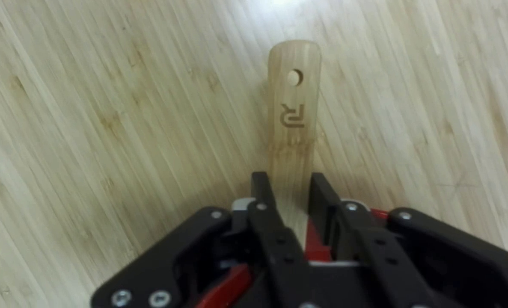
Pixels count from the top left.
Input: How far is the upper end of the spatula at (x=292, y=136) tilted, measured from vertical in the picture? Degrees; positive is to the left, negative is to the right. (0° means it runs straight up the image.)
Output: -1
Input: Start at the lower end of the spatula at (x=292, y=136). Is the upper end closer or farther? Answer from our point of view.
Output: Closer.
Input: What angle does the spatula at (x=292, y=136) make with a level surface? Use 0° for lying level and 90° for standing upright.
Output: 7 degrees.
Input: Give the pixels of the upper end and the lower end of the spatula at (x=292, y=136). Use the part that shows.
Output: (x=294, y=40) and (x=290, y=228)
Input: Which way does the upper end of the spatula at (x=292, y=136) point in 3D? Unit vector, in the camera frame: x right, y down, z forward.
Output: [-0.01, -0.96, -0.29]
